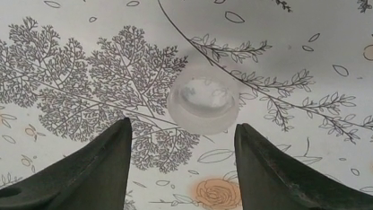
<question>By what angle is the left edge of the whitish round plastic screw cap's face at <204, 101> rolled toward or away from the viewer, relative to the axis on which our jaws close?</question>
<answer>10° away from the viewer</answer>
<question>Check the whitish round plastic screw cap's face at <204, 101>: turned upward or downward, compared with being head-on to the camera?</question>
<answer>downward</answer>
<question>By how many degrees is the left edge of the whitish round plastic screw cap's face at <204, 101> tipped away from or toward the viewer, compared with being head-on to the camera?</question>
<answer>9° away from the viewer</answer>
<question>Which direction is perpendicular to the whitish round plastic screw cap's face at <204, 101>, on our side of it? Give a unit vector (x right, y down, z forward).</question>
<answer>[-0.18, 0.58, -0.80]</answer>
